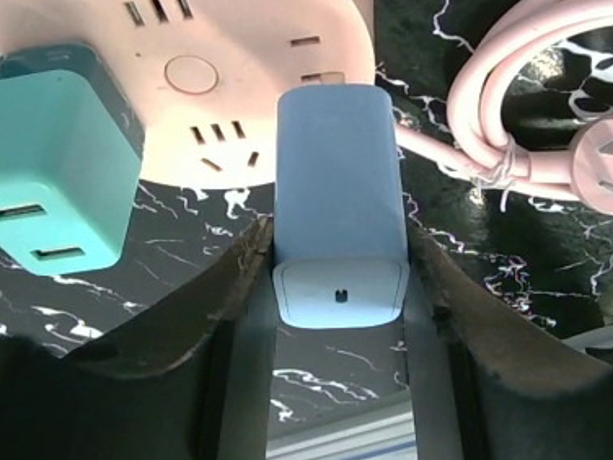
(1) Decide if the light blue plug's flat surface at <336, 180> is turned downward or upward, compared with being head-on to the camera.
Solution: Upward.
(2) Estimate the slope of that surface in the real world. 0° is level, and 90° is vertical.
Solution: 81 degrees.
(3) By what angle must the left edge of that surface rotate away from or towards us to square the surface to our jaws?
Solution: Turn it 1 degree towards us.
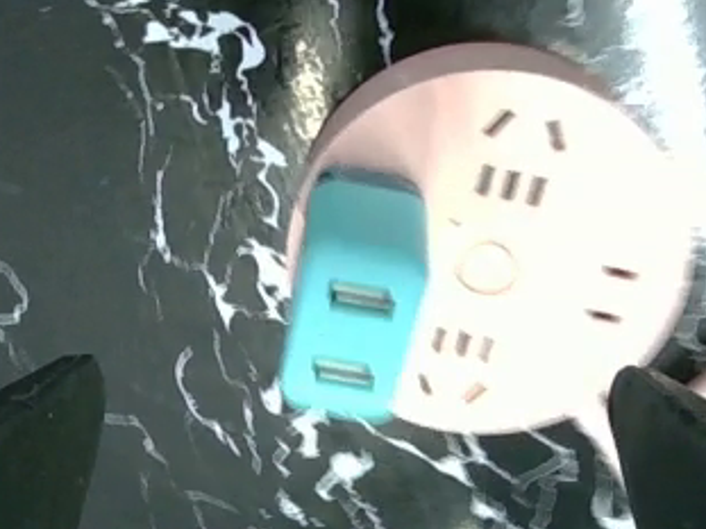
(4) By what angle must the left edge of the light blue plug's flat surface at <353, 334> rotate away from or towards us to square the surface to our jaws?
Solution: Turn it 2 degrees towards us.
